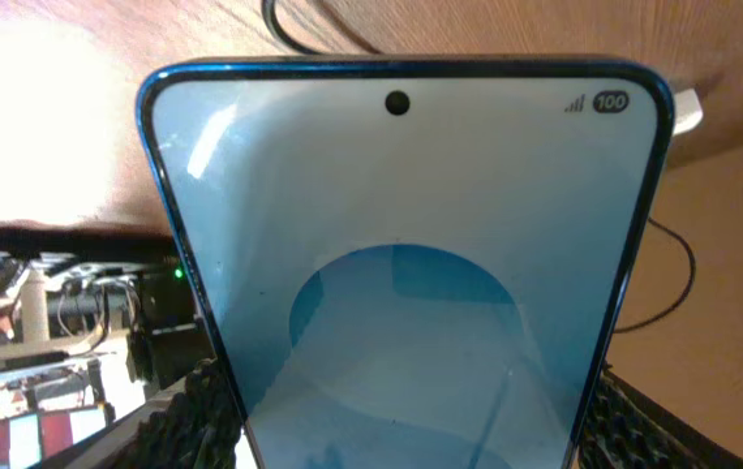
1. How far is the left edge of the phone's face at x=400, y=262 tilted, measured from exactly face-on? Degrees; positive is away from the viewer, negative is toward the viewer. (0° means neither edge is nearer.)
4
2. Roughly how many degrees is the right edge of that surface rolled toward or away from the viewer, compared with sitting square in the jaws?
1 degree toward
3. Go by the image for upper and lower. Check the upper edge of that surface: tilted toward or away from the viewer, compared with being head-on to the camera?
Toward
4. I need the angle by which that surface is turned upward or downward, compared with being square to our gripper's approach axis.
3 degrees down
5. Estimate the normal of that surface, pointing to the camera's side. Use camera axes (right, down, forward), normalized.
[-0.12, 0.48, -0.87]
